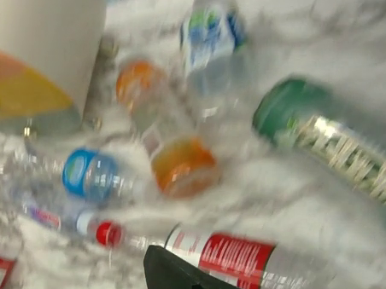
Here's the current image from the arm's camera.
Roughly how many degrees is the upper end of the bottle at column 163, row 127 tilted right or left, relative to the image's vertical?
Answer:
26° left
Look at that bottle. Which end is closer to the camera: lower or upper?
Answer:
lower
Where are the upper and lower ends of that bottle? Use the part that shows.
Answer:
column 129, row 59 and column 195, row 194
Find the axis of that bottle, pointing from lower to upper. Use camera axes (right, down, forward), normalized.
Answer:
(-0.40, -0.75, 0.53)
